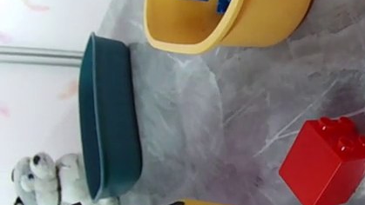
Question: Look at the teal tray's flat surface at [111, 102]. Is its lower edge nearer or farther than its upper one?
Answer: nearer

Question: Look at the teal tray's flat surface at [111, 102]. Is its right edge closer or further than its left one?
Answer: further

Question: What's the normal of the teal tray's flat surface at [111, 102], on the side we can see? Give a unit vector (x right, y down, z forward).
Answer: (0.54, -0.43, -0.72)

